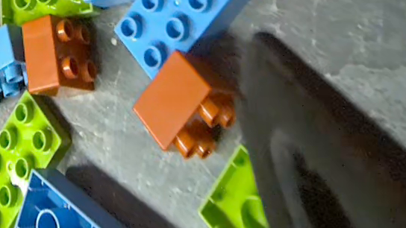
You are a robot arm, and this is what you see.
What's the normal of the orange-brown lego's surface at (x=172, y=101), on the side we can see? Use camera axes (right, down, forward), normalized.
x=-0.37, y=-0.03, z=-0.93

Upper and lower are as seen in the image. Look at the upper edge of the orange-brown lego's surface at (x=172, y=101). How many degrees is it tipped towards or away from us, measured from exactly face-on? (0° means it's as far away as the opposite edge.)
away from us by 3 degrees

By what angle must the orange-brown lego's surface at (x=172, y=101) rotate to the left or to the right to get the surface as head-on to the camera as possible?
turn it to the right by 24 degrees

